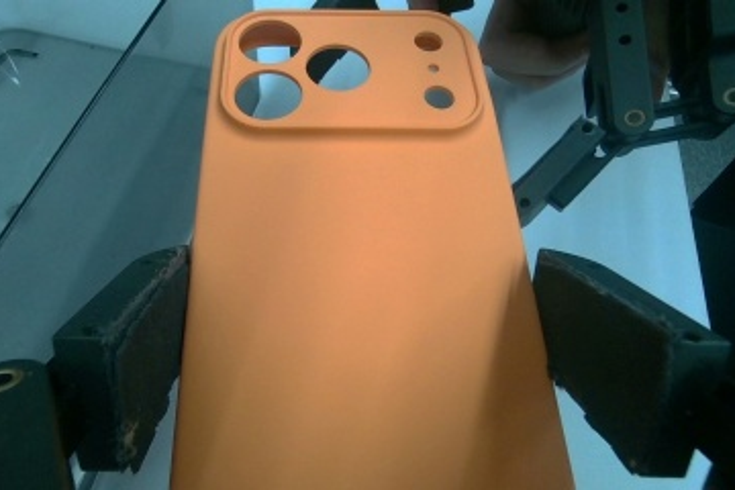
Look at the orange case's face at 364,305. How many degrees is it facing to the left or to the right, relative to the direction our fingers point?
Right by 3 degrees
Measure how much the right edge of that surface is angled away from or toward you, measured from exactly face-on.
Away by 8 degrees
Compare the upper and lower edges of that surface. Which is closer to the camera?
Lower
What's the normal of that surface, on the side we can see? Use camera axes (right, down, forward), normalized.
x=0.14, y=-0.38, z=-0.91
